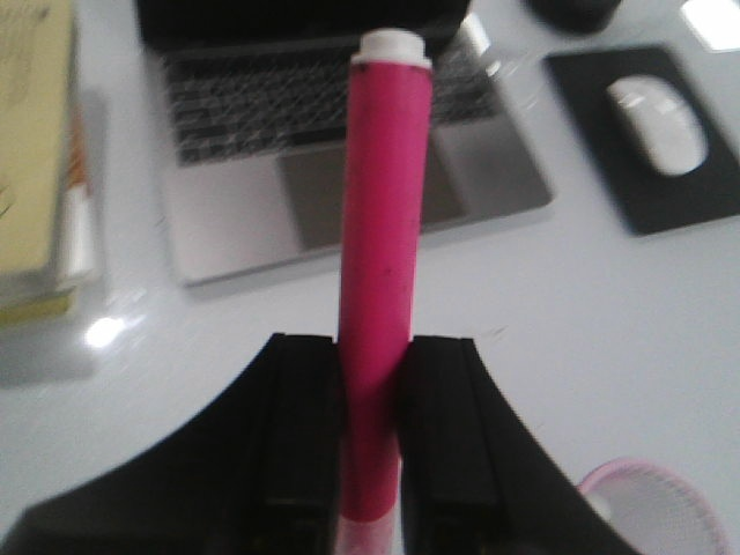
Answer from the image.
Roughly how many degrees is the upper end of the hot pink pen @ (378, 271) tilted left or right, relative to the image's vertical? right by 3°
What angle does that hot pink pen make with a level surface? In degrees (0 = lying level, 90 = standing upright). 46°
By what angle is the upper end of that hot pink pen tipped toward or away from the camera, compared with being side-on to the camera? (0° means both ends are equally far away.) toward the camera by 22°
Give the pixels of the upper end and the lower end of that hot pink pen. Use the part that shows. (392, 29) and (363, 522)
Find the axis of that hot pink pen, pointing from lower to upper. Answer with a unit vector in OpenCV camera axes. (0.05, -0.94, -0.32)
